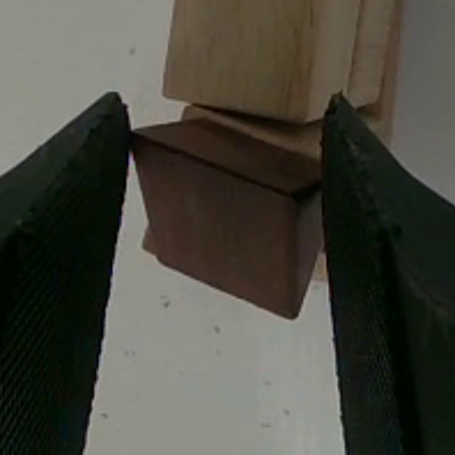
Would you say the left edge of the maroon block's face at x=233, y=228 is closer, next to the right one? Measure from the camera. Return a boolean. false
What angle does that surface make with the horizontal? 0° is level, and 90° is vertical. 33°
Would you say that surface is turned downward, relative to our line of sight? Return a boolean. true
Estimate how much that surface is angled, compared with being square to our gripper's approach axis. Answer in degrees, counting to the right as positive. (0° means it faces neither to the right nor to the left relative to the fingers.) -23
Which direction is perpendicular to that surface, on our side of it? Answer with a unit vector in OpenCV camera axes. [-0.40, 0.66, -0.63]
